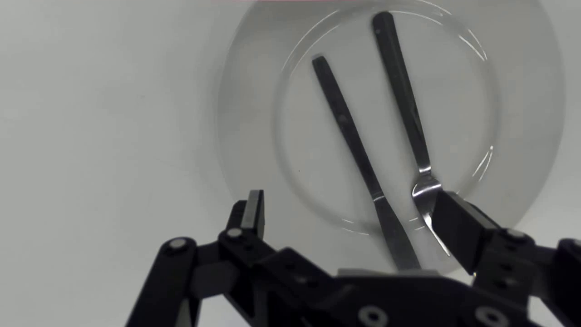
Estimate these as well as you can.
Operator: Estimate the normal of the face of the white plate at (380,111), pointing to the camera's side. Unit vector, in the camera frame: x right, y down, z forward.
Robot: (0.06, 0.18, -0.98)
